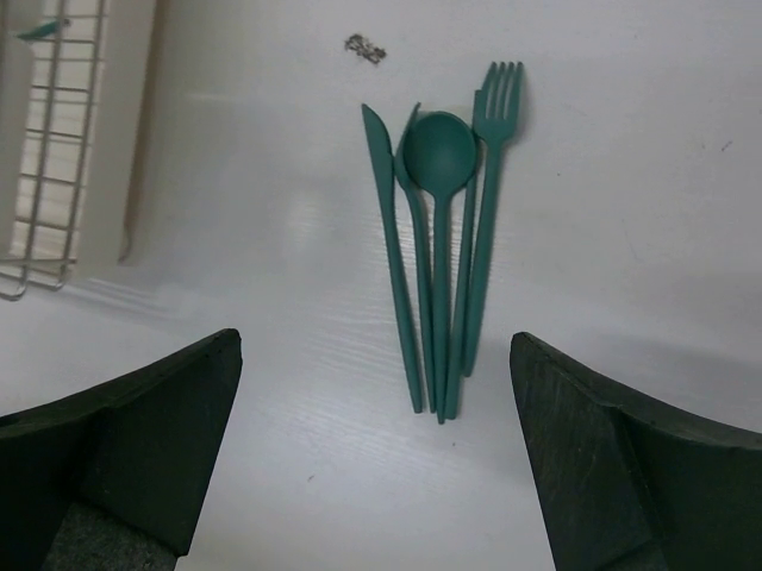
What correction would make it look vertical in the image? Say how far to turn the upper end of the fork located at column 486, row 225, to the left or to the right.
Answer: turn it left by 7°
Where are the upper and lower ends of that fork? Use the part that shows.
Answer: column 504, row 61 and column 468, row 376
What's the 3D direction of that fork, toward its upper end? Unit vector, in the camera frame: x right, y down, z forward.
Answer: (0.09, -0.99, -0.11)
